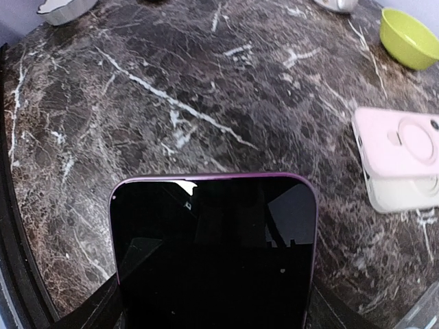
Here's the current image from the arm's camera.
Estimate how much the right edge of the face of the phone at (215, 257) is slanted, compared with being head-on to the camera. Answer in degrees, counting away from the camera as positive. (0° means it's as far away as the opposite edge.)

-1

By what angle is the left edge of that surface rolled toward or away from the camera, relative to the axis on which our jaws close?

Away from the camera by 1 degree.

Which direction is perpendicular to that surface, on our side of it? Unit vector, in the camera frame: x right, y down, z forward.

x=0.00, y=0.02, z=-1.00

